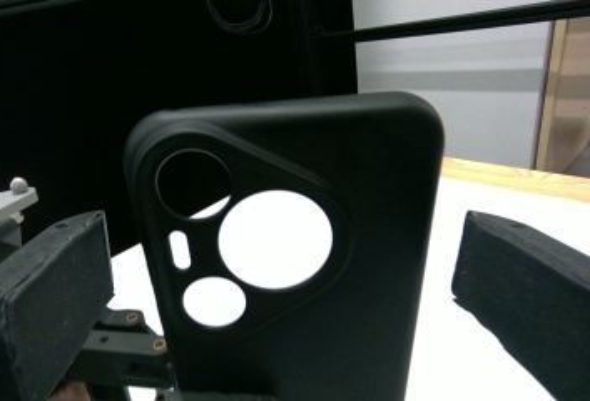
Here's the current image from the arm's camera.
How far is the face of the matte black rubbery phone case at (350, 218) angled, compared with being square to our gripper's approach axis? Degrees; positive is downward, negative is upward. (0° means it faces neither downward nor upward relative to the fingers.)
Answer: 1
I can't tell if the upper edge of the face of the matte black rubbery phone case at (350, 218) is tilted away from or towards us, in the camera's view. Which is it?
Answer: Towards us.
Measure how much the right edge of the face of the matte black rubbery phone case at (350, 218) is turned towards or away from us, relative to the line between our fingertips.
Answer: 3° towards us.
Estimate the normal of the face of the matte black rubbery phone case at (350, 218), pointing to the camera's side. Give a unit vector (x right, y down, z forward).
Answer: [0.06, 0.33, -0.94]
